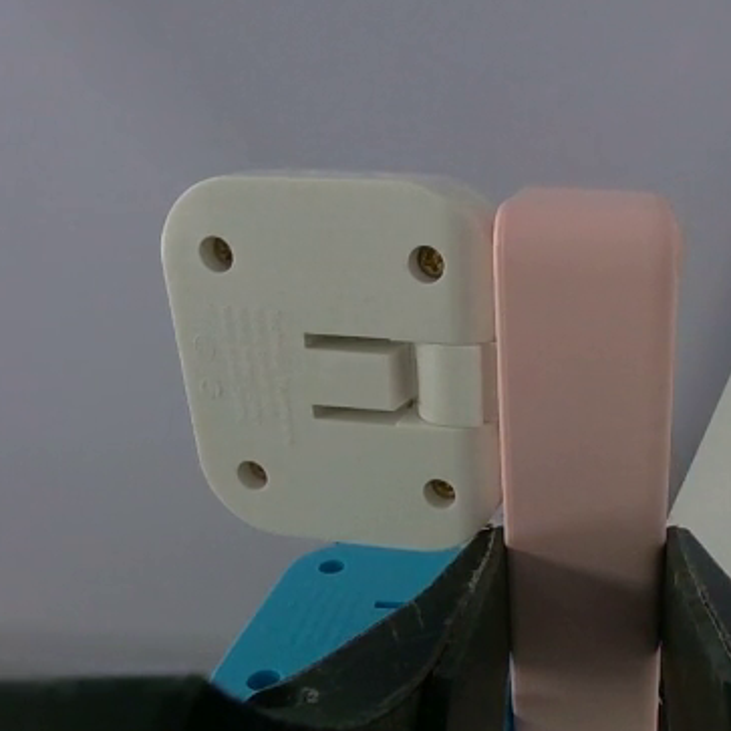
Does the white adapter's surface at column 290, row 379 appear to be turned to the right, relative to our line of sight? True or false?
False

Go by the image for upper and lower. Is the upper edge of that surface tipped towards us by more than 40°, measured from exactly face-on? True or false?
False

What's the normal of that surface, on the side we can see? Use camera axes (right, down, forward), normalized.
(-0.41, 0.27, -0.87)

